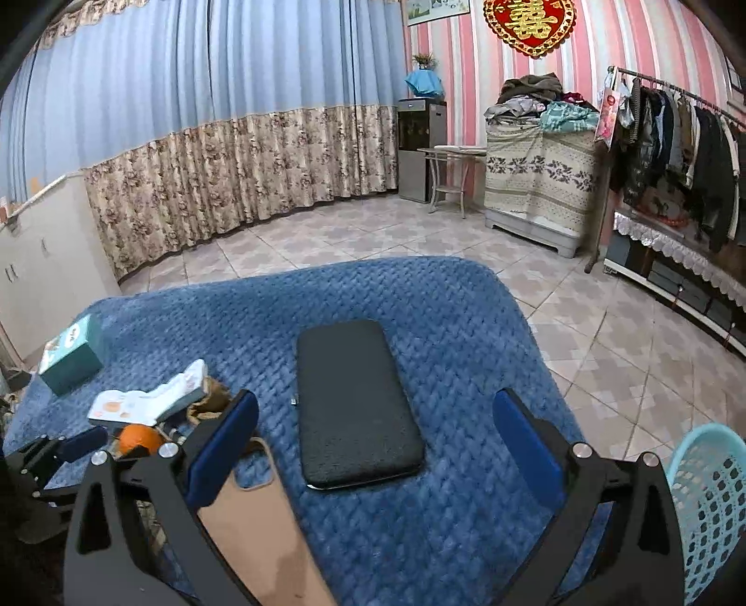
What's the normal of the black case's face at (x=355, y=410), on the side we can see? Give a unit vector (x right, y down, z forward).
x=-0.07, y=-0.82, z=-0.57
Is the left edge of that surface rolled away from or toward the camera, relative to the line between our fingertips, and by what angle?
4° away from the camera
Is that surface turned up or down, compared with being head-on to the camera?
Up
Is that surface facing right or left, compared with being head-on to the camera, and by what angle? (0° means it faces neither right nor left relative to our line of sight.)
8° left
